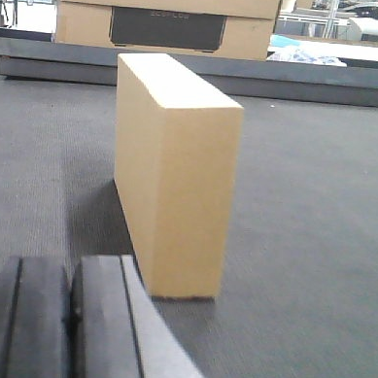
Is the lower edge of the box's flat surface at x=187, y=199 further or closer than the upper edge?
further
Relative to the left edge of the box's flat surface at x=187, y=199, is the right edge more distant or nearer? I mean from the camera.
more distant
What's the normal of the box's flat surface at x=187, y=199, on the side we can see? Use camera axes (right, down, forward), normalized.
x=0.20, y=0.35, z=-0.91
